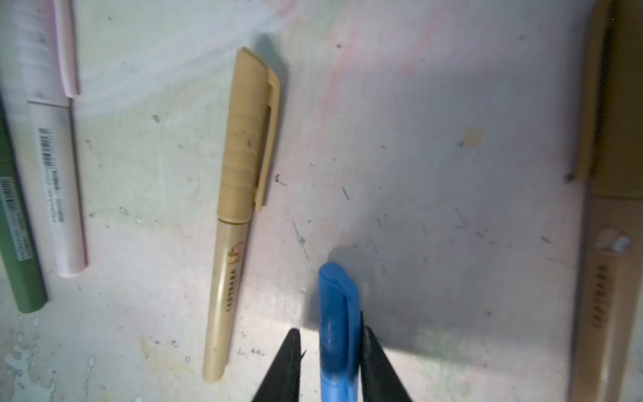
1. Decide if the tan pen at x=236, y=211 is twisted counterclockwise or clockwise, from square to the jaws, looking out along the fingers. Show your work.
Ends: upper x=263, y=55; lower x=208, y=382
Axis, lower to upper (right, down, forward): x=0.25, y=-0.95, z=-0.19
Fingers: x=0.01, y=-0.42, z=0.91
Result: CW
